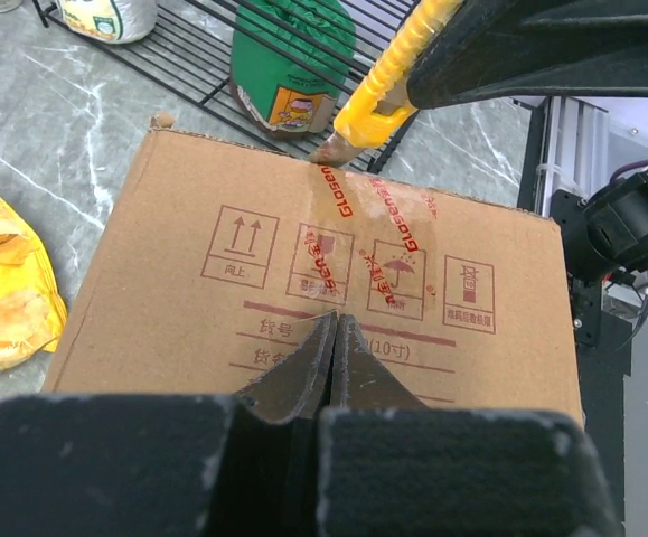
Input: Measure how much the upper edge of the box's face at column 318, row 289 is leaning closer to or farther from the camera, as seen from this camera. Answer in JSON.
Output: {"direction": "farther", "degrees": 22}
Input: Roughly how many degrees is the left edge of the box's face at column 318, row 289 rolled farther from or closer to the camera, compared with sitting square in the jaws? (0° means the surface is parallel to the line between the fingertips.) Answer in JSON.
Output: {"direction": "closer", "degrees": 13}
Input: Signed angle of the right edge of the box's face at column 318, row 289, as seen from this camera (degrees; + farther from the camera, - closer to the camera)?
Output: 9
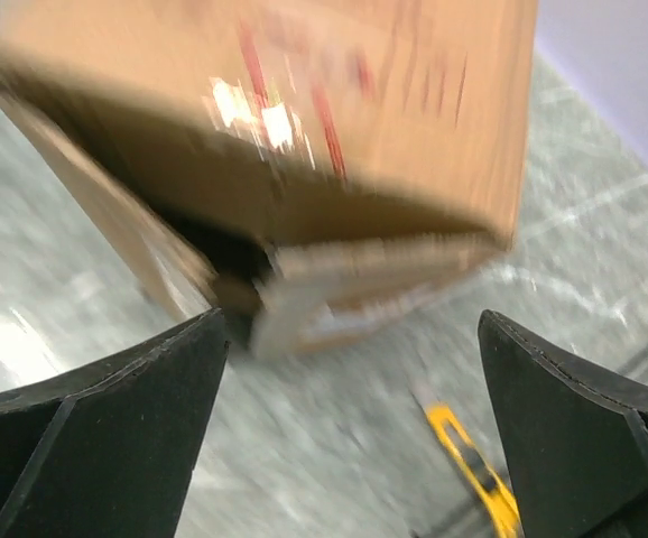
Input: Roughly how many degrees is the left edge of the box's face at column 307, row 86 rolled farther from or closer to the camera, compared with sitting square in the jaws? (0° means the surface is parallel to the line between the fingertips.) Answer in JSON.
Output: {"direction": "closer", "degrees": 16}
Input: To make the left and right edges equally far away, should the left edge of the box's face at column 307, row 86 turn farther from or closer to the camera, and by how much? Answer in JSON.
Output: {"turn": "farther", "degrees": 11}
